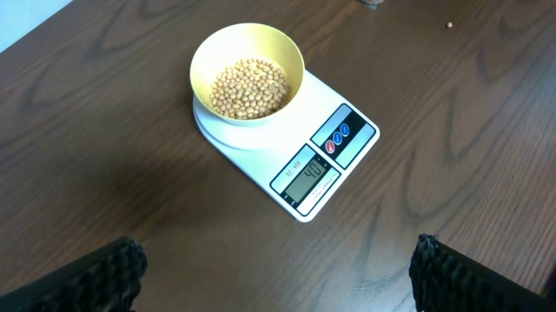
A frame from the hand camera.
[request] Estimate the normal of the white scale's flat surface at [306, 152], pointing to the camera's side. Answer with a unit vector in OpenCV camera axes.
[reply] (0.09, -0.25, -0.96)
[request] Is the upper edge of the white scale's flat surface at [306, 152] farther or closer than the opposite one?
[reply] farther
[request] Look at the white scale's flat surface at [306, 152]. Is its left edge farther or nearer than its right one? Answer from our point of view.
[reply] nearer
